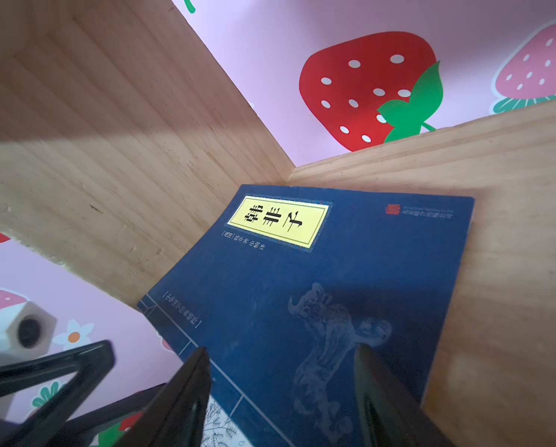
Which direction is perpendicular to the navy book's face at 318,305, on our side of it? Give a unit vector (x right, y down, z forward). [-0.49, -0.64, -0.60]
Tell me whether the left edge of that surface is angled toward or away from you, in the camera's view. Away.
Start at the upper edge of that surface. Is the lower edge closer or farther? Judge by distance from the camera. Closer.
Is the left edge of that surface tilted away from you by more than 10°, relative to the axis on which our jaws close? Yes.
